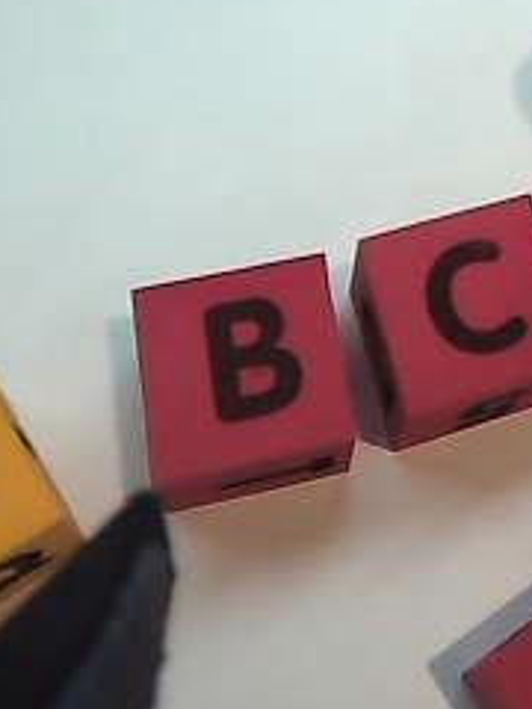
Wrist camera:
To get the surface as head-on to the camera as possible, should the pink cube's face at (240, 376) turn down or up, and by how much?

Turn it down by 12 deg.

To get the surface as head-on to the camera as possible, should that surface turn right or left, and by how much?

Turn it right by 2 deg.

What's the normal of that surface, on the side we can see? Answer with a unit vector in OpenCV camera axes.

(-0.02, -0.22, -0.98)

